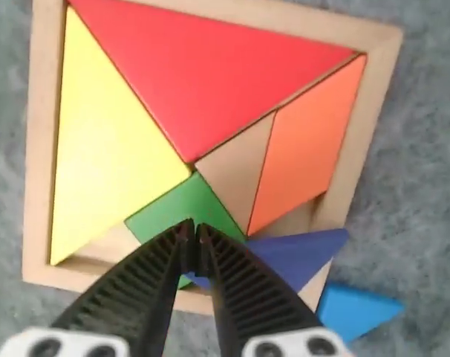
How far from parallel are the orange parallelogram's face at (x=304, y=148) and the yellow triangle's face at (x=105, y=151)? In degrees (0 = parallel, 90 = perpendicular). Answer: 1 degree
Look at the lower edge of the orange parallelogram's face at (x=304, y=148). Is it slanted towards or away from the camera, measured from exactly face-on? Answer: Away from the camera
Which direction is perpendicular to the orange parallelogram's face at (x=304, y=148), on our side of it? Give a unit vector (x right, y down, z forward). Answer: [0.01, 0.27, -0.96]
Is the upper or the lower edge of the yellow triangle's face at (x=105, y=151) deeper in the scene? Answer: The lower edge
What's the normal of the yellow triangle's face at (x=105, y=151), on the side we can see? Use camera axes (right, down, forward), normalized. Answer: [-0.01, 0.28, -0.96]
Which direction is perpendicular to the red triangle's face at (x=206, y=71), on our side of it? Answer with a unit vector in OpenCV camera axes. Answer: [0.02, 0.26, -0.97]
